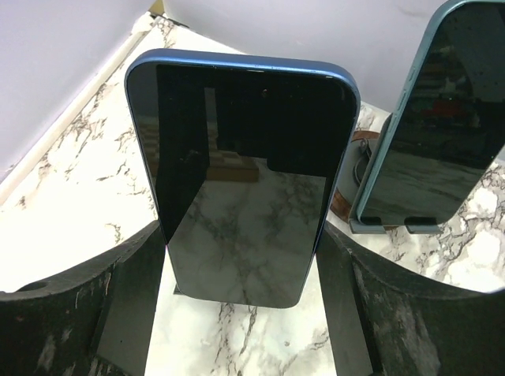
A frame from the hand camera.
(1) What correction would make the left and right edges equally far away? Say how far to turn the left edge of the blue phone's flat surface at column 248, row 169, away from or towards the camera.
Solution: turn it 7 degrees towards the camera
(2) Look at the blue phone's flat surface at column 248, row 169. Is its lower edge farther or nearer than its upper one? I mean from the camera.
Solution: farther
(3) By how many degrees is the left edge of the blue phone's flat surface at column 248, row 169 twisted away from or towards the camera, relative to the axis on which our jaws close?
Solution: 5 degrees away from the camera
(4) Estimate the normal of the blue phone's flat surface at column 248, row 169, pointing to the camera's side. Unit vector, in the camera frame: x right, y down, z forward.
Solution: x=-0.08, y=0.70, z=-0.71
